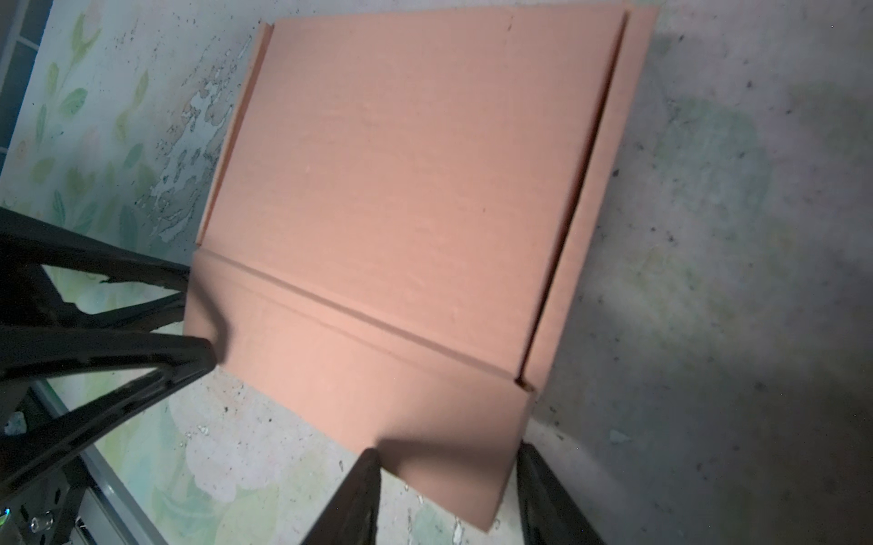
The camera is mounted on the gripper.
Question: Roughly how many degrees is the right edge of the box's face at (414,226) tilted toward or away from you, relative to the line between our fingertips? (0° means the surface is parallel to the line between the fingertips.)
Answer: Toward me by 22°

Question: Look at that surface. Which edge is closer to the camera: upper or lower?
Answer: The lower edge

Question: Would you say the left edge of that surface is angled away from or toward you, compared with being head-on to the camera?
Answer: Away from me

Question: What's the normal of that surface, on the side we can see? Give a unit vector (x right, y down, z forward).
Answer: [-0.38, -0.15, -0.91]

